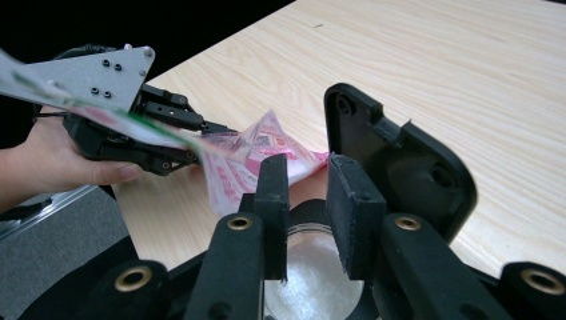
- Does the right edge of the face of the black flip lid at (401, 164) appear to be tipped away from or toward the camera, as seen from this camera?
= Toward.
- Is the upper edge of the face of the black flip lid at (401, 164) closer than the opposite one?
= Yes.
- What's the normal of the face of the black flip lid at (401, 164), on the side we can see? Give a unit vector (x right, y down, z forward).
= (-0.82, 0.53, -0.20)
